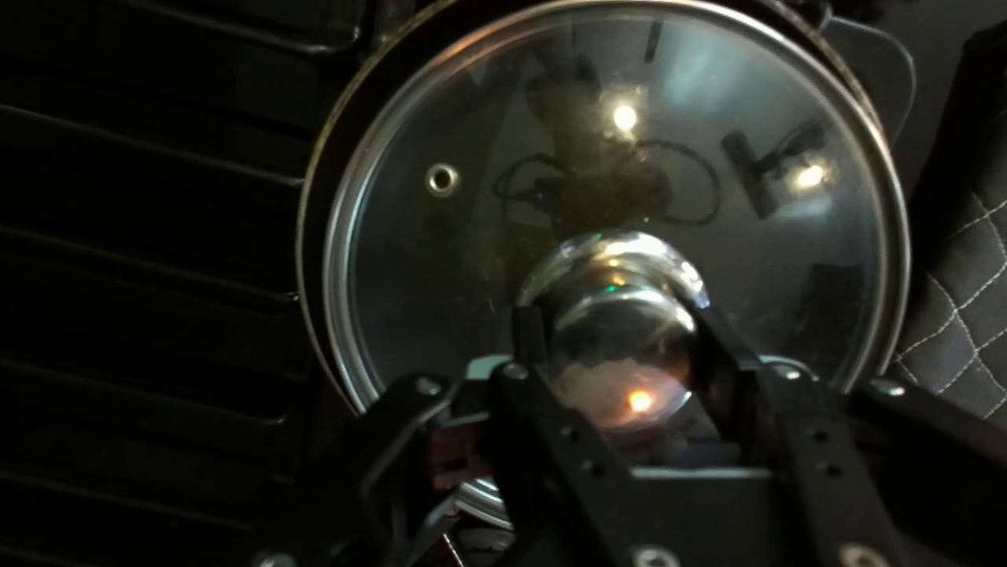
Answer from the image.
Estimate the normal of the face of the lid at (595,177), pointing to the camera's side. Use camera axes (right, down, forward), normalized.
(-0.02, 0.38, -0.93)

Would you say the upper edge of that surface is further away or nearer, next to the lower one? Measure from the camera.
nearer

